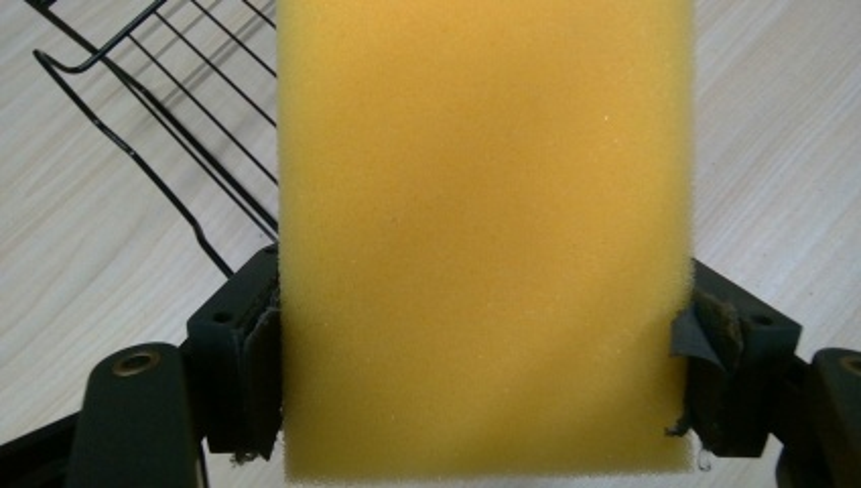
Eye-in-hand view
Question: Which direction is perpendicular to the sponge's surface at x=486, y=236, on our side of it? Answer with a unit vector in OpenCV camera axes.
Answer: [0.01, 0.05, -1.00]

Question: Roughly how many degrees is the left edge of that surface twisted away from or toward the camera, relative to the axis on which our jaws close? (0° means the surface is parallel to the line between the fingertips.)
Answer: 1° toward

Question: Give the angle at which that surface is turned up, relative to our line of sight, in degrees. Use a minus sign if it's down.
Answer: -2

